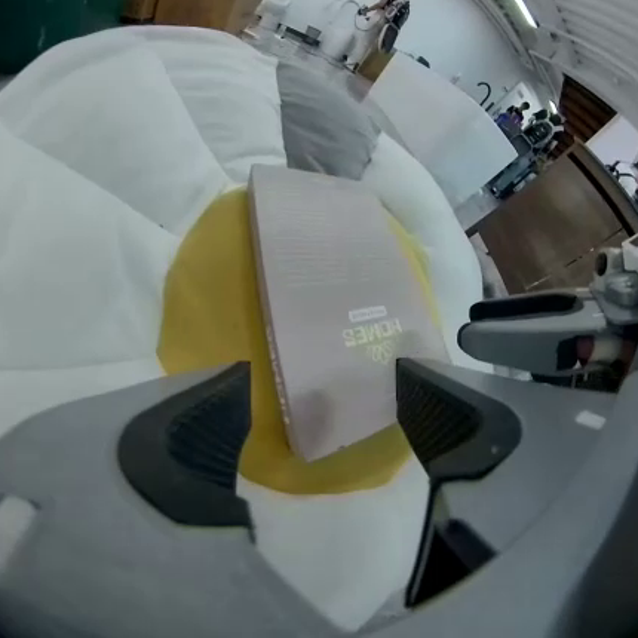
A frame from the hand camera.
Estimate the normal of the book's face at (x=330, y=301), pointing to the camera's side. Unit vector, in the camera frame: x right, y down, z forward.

x=0.40, y=-0.28, z=-0.87

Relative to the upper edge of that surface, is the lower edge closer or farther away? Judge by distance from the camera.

closer

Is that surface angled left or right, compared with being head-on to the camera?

right

